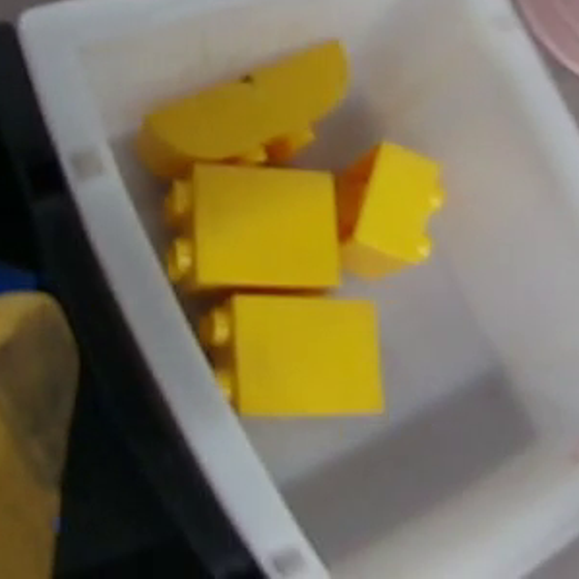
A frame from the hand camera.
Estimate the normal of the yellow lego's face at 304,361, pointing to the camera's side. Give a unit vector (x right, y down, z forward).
[0.30, -0.10, -0.95]
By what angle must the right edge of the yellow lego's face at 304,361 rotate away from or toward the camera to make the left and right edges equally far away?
turn it toward the camera by 18°
